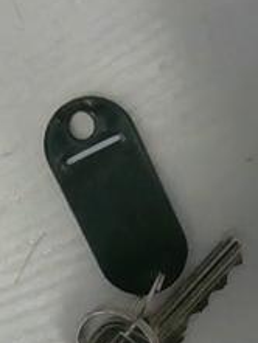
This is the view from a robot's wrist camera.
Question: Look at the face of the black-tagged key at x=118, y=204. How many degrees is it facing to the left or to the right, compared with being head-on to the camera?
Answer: left by 10°

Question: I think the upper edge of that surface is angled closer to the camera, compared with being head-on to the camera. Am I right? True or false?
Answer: true

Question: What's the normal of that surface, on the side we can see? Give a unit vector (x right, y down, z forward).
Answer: [-0.16, 0.12, -0.98]

